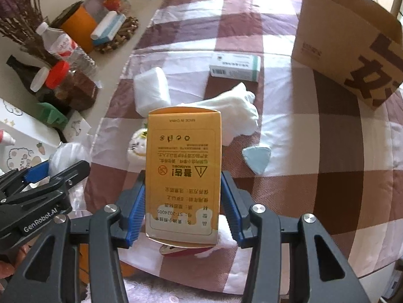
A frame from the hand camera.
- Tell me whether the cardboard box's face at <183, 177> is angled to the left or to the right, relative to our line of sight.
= Left
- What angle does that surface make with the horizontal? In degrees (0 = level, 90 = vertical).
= 13 degrees
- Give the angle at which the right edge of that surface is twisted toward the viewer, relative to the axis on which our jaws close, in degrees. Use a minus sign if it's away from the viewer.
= 12
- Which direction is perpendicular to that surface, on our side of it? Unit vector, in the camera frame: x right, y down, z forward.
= (-0.11, -0.03, -0.99)
